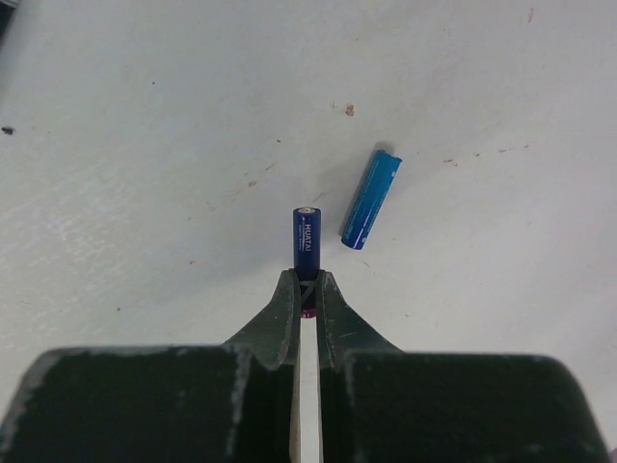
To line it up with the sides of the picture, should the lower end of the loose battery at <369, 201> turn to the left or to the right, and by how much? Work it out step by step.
Ends: lower <349, 247>; upper <390, 153>
Result: Turn it 23 degrees to the right
